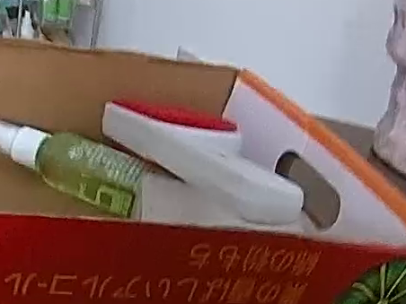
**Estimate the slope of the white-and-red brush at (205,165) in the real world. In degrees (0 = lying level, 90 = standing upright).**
14 deg

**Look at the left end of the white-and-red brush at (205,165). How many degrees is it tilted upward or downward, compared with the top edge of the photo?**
26 deg upward

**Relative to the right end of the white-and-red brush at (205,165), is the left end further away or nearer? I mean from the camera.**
Further away

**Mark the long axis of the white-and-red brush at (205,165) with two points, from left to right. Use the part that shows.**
(101,117) and (306,217)

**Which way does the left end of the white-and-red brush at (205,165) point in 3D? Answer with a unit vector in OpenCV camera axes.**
[-0.41, -0.17, 0.90]

